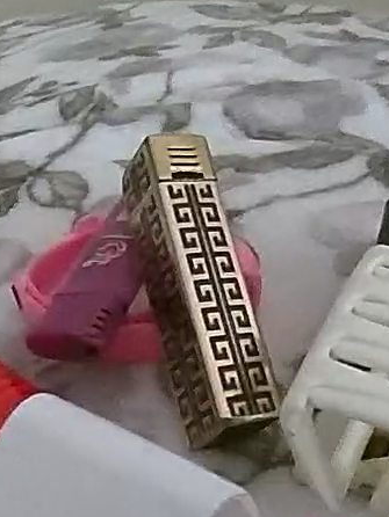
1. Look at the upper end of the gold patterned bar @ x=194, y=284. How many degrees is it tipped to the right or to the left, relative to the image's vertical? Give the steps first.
Ends: upper x=154, y=135; lower x=236, y=436
Result: To the left by 15 degrees
